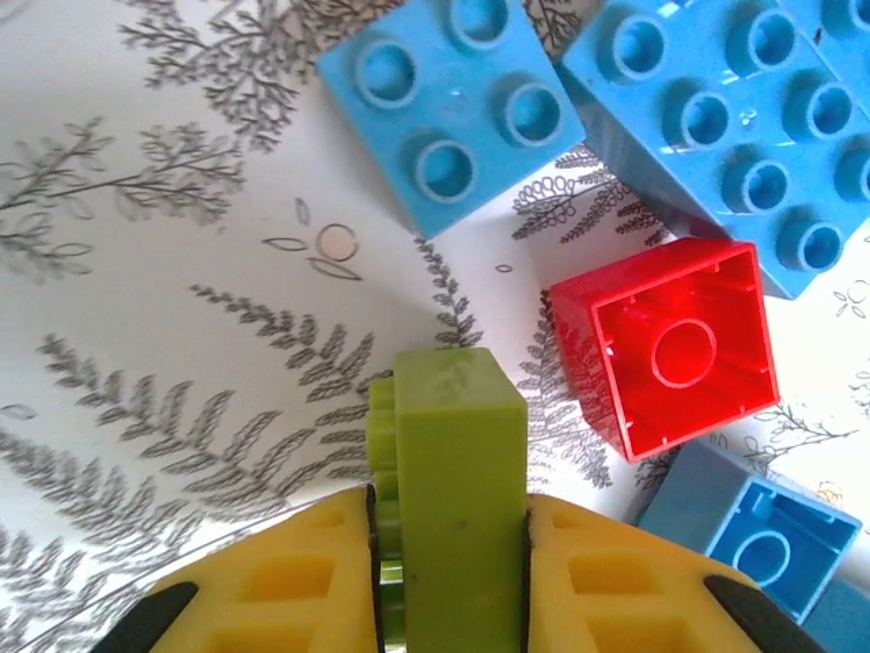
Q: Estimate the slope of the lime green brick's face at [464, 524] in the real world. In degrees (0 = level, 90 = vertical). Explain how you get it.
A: Normal (right, down, forward): x=0.08, y=0.20, z=-0.98
Up: x=0.15, y=0.21, z=-0.97
Result: 4 degrees
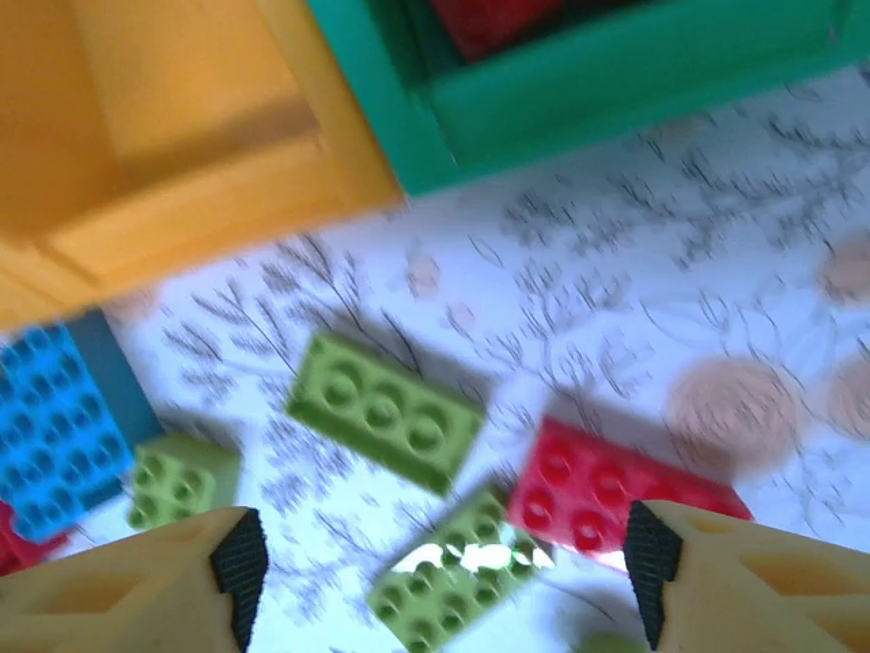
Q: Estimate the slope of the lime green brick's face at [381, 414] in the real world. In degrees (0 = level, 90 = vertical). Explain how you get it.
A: Normal (right, down, forward): x=-0.17, y=0.03, z=-0.98
Up: x=-0.22, y=0.12, z=-0.97
Result: 6 degrees
